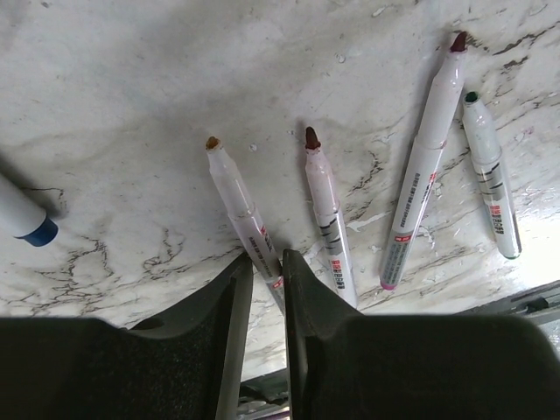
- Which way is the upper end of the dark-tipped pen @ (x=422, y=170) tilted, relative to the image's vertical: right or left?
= Right.
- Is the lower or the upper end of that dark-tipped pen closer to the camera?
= The upper end.
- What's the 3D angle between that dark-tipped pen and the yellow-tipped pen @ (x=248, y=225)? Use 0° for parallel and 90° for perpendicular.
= 8°.
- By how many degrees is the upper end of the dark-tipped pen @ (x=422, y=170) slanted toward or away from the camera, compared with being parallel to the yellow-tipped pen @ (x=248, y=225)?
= 2° away from the camera.
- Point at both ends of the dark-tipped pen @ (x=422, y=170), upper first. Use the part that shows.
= (x=463, y=32) and (x=385, y=288)
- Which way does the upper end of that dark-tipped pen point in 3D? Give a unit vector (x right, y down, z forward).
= x=-0.09, y=-0.65, z=-0.75
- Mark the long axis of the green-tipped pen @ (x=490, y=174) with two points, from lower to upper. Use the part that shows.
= (x=511, y=259) and (x=469, y=92)
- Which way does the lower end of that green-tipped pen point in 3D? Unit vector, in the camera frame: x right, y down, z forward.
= x=0.57, y=0.46, z=0.68
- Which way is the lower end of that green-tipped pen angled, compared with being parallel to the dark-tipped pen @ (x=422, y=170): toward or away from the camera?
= Away from the camera.
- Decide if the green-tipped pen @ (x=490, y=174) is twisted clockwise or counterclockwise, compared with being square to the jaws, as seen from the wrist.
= Counterclockwise.
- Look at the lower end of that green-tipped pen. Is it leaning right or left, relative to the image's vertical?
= Right.
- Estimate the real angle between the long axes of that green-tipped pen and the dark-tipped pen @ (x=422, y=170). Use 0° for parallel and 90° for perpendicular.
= 30°.
